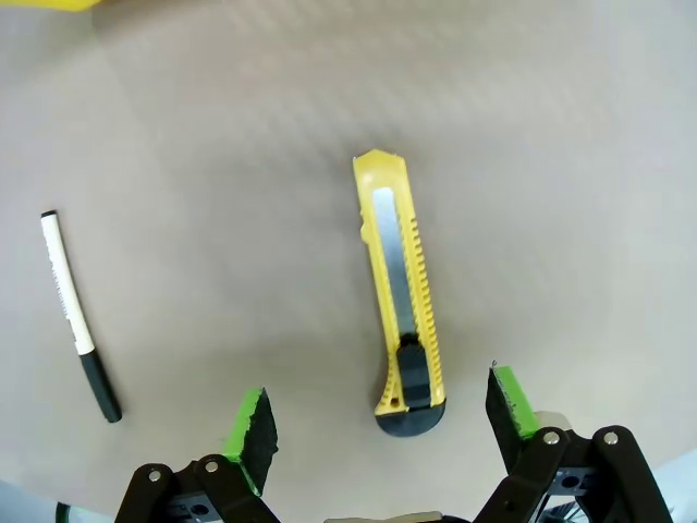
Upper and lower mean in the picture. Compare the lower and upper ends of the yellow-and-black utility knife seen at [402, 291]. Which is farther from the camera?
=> lower
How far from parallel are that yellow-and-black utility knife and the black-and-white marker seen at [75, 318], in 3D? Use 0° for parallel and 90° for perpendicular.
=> 2°
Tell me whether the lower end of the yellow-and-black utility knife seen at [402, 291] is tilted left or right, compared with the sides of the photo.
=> right
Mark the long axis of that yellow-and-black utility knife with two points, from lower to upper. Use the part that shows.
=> [425, 433] and [374, 149]
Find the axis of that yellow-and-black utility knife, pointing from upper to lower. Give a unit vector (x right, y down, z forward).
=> [0.21, 0.96, 0.19]
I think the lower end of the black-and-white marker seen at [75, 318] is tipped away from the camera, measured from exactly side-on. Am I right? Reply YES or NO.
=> YES
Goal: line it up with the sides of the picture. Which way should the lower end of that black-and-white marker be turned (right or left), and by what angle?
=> turn it left by 18°
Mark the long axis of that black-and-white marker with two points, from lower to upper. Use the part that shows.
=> [116, 421] and [47, 211]
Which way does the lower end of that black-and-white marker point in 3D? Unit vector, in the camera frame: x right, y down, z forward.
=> [0.18, 0.96, 0.21]
